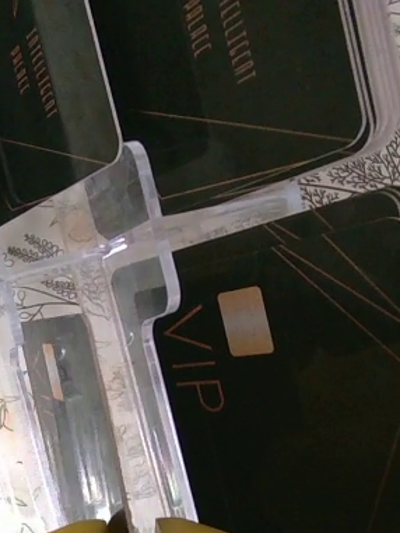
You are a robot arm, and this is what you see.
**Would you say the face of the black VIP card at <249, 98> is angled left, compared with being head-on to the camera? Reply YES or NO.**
YES

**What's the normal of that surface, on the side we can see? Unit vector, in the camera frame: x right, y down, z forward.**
[-0.56, 0.17, -0.81]

